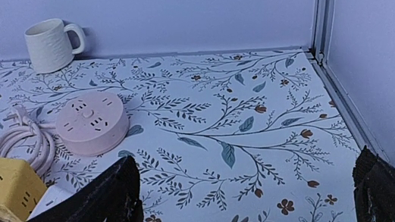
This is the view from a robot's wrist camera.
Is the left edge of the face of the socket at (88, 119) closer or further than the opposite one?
further
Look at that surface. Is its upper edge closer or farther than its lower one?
farther
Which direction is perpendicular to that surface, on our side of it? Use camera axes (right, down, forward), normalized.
[-0.12, -0.74, -0.66]
